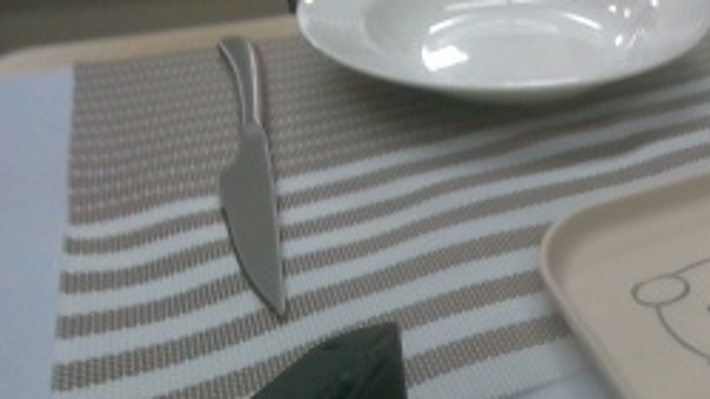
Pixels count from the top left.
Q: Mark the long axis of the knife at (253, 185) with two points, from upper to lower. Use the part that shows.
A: (246, 40) and (259, 319)
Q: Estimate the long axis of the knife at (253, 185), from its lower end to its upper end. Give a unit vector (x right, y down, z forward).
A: [-0.11, -0.55, 0.83]
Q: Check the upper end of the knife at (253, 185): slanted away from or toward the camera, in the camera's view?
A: Away from the camera
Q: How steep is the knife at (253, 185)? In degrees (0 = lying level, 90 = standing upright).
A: 0°
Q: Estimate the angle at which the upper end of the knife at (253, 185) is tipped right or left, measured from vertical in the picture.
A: Left by 3°
